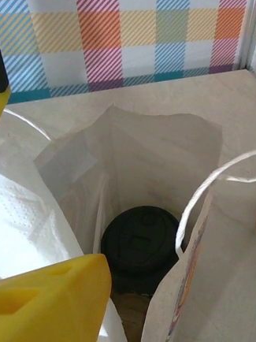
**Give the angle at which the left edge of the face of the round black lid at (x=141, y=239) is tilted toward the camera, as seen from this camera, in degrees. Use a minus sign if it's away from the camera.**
-7

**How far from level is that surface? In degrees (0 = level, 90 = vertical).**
5 degrees.

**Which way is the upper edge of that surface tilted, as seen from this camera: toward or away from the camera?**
Away.

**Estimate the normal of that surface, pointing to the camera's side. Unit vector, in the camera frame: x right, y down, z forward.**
(-0.12, -0.63, -0.76)

